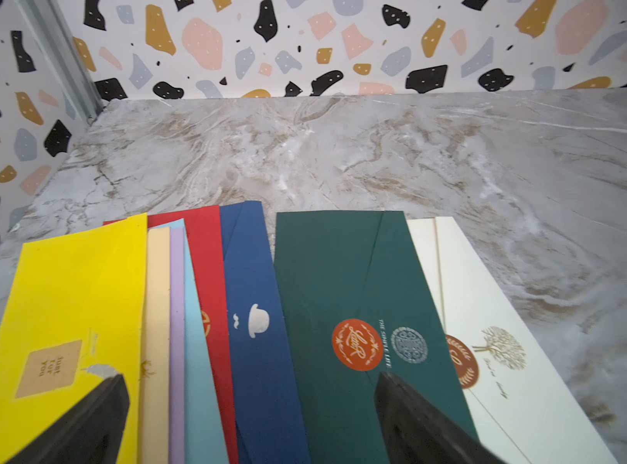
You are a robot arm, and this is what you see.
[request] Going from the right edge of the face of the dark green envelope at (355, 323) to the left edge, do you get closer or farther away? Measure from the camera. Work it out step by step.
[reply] Normal (right, down, forward): x=0.12, y=-0.66, z=-0.74
Result: closer
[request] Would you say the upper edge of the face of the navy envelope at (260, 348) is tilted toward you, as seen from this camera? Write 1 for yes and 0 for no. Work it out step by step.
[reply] Normal (right, down, forward): x=0.13, y=-0.66, z=-0.74
Result: 0
